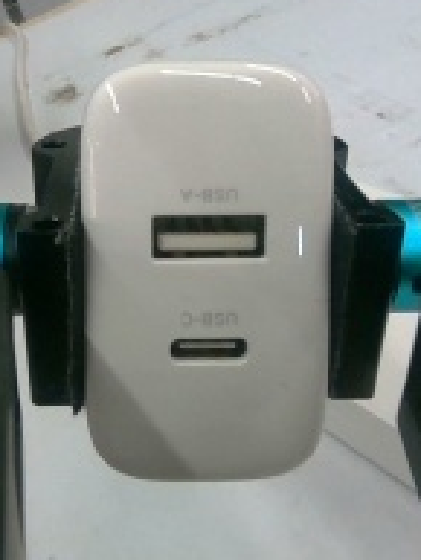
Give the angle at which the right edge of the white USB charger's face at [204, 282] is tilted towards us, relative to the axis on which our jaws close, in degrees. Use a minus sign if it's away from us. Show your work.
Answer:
Normal (right, down, forward): x=0.09, y=0.20, z=-0.97
Line between the fingertips: x=0.99, y=0.00, z=0.13
Result: 2
